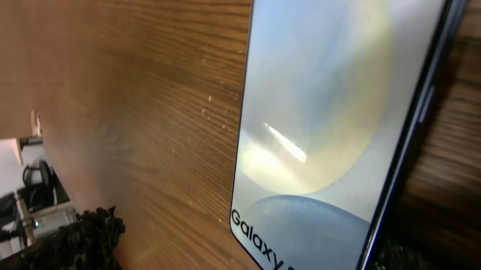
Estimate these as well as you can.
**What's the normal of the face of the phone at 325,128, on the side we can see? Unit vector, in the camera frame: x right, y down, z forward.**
(-0.70, 0.11, -0.71)

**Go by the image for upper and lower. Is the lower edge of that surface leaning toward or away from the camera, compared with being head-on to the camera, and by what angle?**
Away by 6°

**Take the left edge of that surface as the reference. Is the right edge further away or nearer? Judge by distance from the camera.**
Nearer

